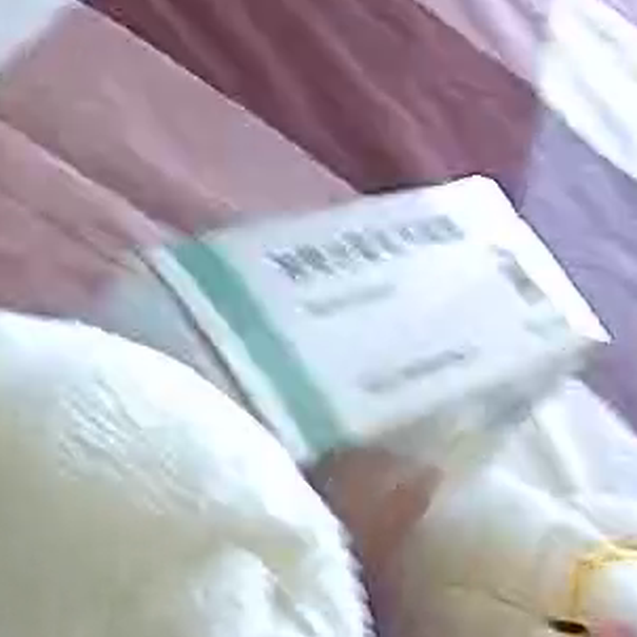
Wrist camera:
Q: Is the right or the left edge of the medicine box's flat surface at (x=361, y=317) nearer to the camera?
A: left
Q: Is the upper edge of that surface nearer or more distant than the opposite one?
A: more distant
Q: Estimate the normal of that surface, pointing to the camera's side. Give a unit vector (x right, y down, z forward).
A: x=0.50, y=-0.61, z=-0.61
